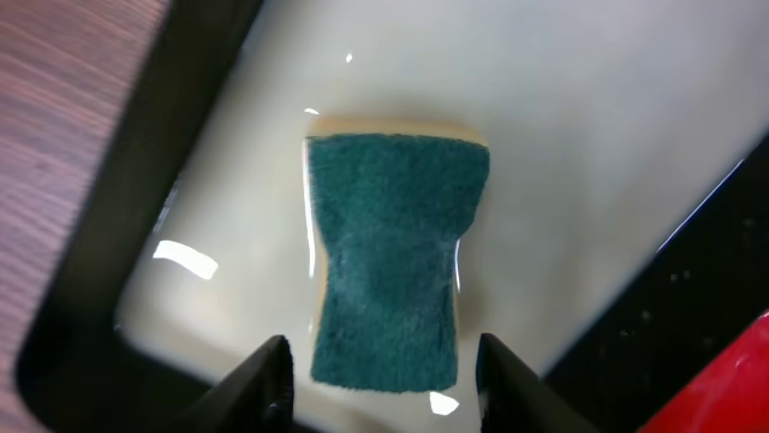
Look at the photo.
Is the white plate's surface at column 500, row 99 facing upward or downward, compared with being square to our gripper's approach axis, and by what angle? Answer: 8° up
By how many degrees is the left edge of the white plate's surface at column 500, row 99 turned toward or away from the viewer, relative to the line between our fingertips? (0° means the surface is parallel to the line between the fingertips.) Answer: 2° toward
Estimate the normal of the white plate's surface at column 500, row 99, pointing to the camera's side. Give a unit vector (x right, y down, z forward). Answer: [0.03, 0.31, -0.95]
